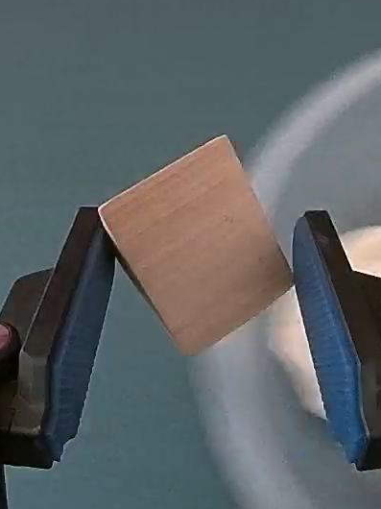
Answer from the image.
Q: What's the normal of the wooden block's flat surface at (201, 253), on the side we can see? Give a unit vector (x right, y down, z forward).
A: (0.25, 0.18, -0.95)
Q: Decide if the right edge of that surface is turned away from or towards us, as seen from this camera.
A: Away from us.
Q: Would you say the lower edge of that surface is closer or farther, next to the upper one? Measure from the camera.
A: Farther.
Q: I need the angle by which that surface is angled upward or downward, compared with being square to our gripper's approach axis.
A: 22° upward.
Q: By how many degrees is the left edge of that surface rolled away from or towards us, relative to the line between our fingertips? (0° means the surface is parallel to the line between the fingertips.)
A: 15° towards us.
